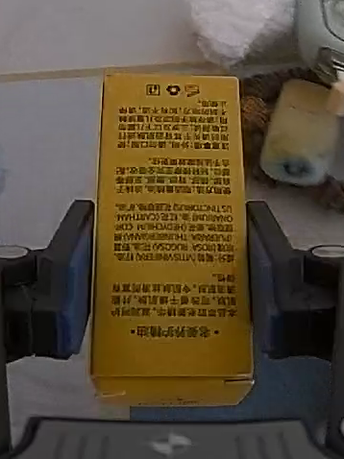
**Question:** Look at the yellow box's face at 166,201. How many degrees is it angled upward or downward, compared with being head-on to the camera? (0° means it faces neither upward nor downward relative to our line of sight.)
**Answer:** 24° upward

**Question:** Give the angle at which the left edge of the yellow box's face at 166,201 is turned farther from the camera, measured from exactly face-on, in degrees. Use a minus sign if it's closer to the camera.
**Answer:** -3

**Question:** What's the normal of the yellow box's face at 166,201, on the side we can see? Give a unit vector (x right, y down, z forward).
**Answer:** x=0.05, y=-0.37, z=-0.93

